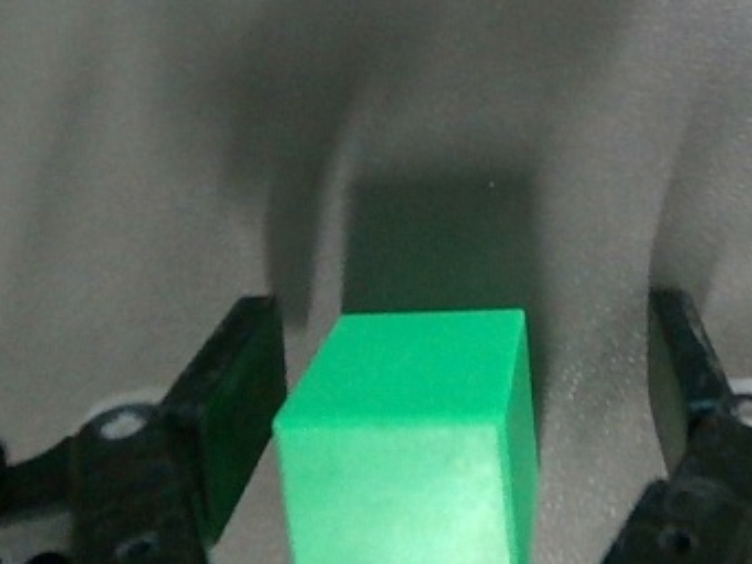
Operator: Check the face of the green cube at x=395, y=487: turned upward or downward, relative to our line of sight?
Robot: Downward
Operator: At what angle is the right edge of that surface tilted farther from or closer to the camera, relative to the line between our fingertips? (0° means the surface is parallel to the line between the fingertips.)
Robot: Closer to the camera by 3°
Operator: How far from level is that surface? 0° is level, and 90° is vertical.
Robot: 7°
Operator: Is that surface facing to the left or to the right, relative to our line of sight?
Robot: To the left
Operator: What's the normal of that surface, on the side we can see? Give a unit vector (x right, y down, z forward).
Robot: x=-0.22, y=0.28, z=-0.94
